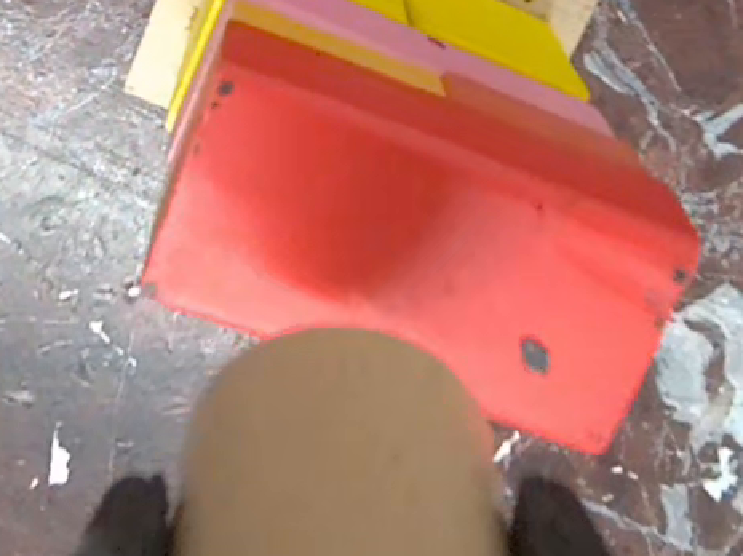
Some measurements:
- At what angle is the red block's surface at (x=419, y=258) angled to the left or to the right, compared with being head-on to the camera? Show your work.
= Normal (right, down, forward): x=0.06, y=0.53, z=-0.85
Result: 7° to the right
